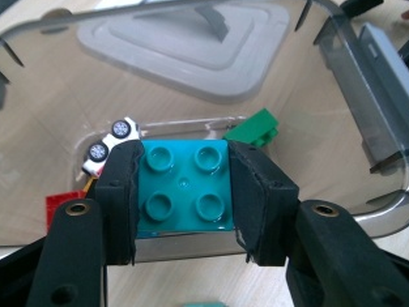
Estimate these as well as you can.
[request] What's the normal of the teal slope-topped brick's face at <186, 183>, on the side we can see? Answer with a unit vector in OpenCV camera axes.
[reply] [0.12, -0.27, -0.95]
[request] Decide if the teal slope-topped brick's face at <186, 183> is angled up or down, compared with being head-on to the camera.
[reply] Up
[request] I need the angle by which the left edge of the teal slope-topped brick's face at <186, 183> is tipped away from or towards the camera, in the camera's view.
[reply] Towards by 4°
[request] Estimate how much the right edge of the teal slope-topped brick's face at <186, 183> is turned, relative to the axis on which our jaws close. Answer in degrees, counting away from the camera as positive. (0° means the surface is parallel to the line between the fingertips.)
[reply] -2
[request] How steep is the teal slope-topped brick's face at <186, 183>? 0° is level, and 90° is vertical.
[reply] 11°
